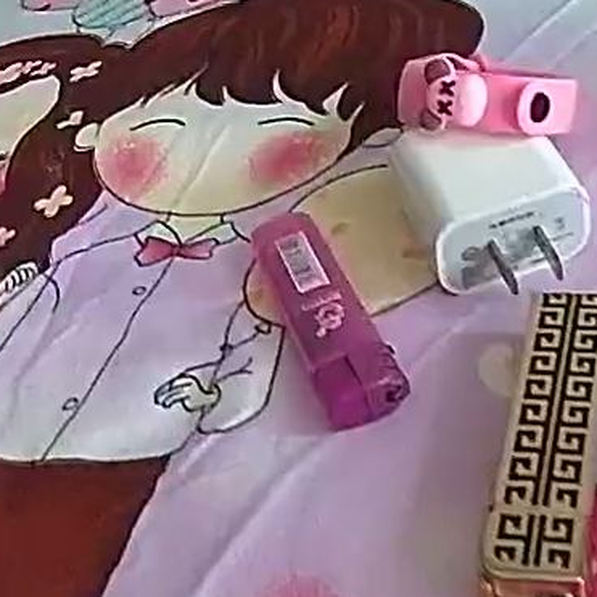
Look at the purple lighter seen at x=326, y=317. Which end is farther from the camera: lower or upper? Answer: The upper end.
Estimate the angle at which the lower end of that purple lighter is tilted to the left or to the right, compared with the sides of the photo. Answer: 26° to the right.
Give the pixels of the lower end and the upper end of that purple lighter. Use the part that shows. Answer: x=377, y=419 and x=276, y=215
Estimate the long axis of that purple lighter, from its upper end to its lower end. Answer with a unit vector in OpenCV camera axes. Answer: [0.27, 0.56, -0.78]
